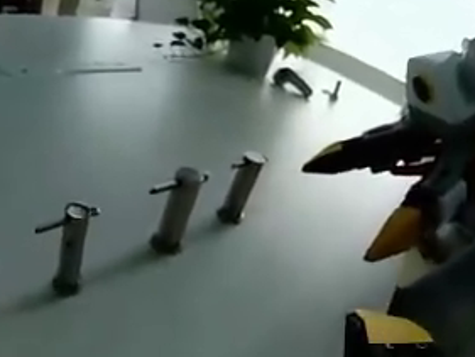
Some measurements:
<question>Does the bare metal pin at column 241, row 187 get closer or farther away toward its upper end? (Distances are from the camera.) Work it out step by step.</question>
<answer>Ends: upper column 255, row 152; lower column 225, row 222
Axis, lower to upper (right, down, forward): x=0.35, y=-0.85, z=-0.39
Result: Closer.</answer>
